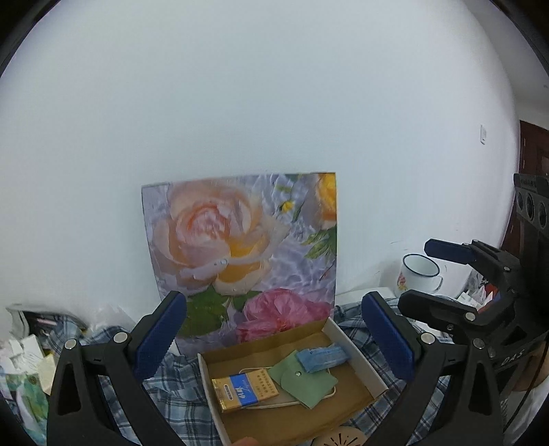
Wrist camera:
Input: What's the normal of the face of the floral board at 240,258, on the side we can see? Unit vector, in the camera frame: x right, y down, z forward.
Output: x=0.27, y=0.13, z=-0.95
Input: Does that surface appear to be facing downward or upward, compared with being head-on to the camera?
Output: downward
